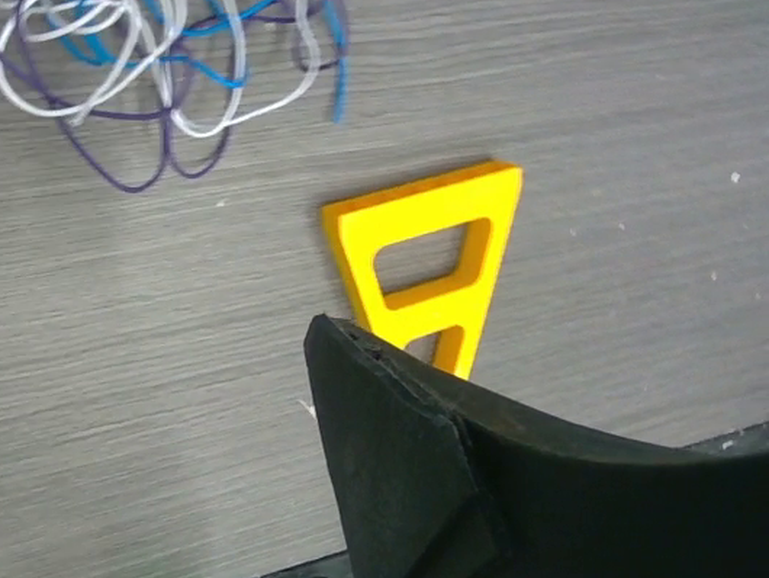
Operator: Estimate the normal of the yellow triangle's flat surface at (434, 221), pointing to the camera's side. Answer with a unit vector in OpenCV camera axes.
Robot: x=0.57, y=0.36, z=-0.73
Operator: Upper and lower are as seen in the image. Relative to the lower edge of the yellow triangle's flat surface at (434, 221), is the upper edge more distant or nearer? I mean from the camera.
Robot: nearer
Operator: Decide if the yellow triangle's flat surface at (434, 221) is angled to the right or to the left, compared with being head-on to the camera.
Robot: right
